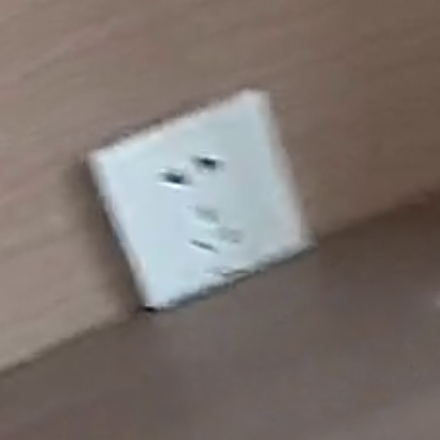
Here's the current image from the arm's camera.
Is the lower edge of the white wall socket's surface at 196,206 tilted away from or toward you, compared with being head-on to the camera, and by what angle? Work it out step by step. Normal (right, down, forward): (0.10, 0.36, -0.93)
Result: Away by 21 degrees
